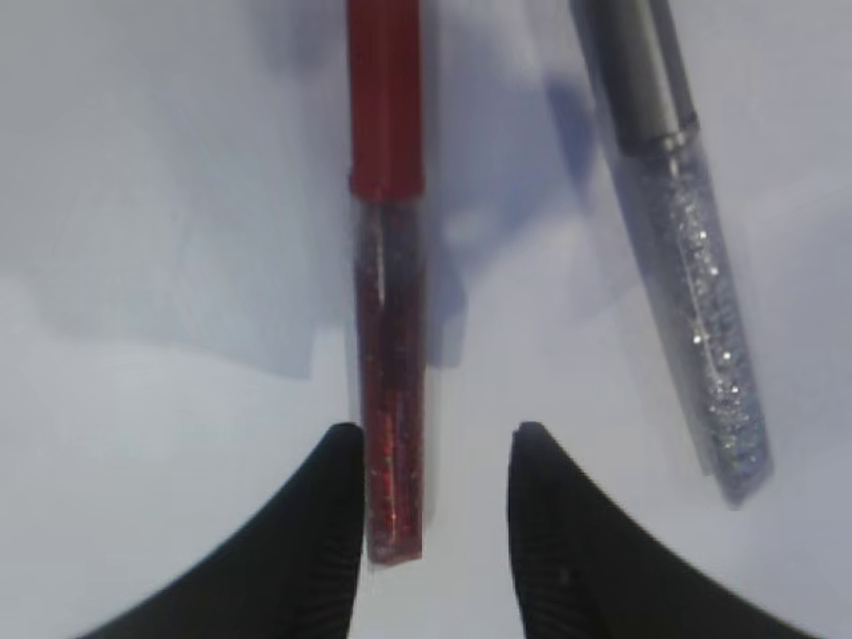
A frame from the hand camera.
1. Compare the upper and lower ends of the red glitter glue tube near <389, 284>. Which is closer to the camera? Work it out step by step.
Ends: upper <386, 0>; lower <391, 563>
Axis, lower to upper (right, down, forward): x=0.02, y=-0.87, z=-0.50
Result: The upper end
